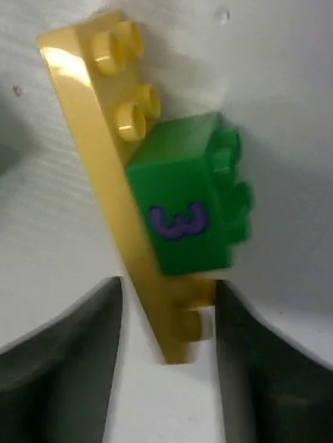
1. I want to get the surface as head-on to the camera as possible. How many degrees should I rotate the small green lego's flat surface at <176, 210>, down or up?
Turn it up by 29°
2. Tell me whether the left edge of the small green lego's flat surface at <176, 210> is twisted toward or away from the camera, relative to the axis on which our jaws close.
Away
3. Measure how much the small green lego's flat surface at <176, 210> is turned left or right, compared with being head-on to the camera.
Left by 11°
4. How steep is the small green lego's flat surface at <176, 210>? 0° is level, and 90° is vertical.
2°
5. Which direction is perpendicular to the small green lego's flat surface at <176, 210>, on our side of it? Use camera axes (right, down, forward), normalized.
[-0.19, 0.50, -0.85]
